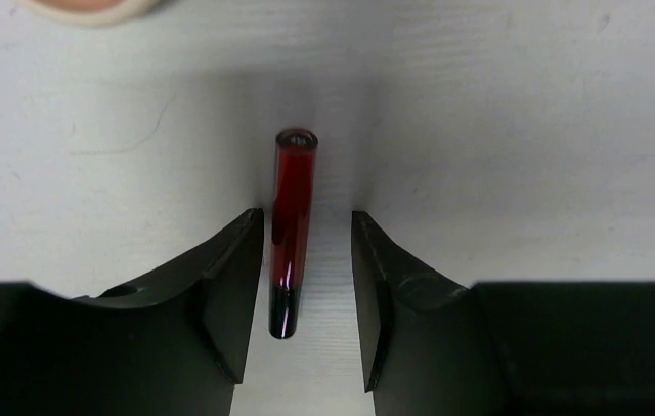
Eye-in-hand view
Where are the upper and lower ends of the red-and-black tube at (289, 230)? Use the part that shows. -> (297, 128) and (281, 339)
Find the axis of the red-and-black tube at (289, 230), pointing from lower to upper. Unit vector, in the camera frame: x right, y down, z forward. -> x=0.11, y=-0.76, z=-0.64
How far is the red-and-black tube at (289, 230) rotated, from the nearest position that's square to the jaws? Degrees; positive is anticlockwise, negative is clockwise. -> -6
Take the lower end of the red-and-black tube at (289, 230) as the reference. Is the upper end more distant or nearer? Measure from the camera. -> nearer
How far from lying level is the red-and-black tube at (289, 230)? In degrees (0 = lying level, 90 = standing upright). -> 3°
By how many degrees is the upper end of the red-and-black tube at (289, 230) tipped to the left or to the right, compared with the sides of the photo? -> to the right by 4°
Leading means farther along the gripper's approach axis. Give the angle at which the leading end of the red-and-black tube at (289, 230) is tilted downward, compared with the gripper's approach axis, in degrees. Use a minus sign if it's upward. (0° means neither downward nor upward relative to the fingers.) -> -75
